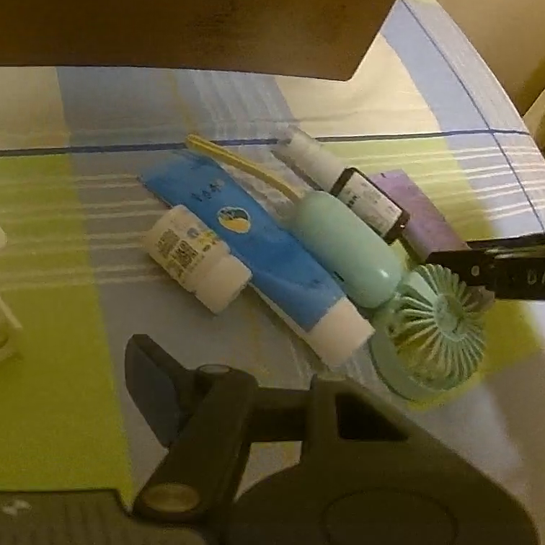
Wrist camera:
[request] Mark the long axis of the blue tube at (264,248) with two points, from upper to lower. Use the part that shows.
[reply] (169,146) and (353,353)
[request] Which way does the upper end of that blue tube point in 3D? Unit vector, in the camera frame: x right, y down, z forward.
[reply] [-0.62, -0.69, 0.36]
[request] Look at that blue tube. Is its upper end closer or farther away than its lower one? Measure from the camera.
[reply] Farther away.
